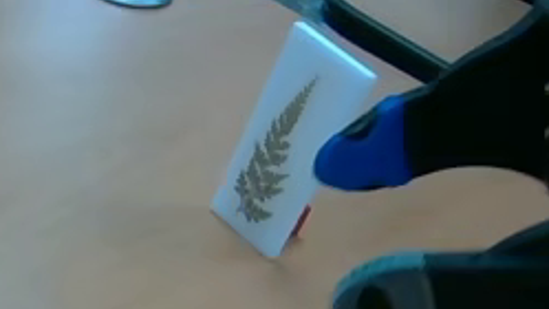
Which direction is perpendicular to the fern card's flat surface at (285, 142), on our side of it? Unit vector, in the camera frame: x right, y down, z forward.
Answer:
x=-0.66, y=0.12, z=-0.74
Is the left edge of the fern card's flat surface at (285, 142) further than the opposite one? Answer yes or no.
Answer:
yes
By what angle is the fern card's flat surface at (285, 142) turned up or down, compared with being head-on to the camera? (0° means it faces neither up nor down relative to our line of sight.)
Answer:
8° down
